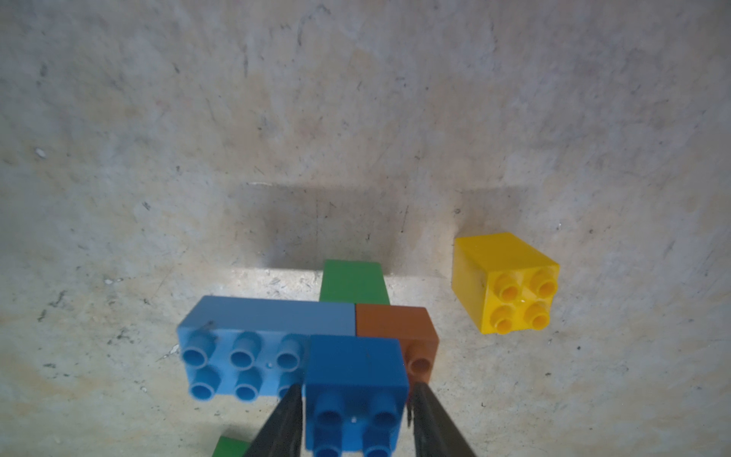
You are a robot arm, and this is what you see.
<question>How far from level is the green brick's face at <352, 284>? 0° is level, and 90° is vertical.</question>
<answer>87°</answer>
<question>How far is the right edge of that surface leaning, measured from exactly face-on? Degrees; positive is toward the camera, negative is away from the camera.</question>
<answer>-6</answer>
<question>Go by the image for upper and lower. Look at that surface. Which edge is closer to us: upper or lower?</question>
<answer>Lower</answer>
